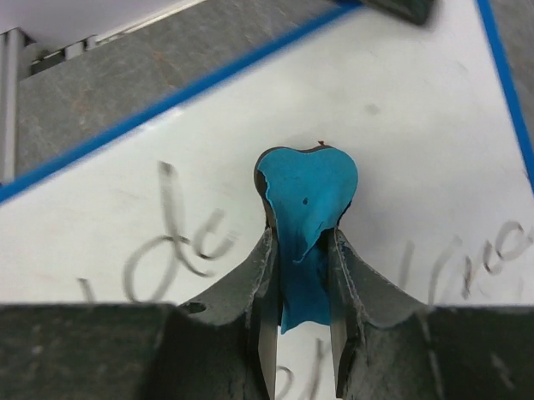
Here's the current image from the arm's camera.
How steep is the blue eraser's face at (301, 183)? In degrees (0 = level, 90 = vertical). 27°.
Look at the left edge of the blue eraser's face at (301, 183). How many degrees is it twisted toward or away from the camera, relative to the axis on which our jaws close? Toward the camera by 8°.
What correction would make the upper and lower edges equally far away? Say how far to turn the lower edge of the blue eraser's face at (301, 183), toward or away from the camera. Turn it away from the camera by 3°.
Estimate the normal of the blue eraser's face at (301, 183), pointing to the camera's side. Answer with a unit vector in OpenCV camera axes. [0.02, -0.01, -1.00]
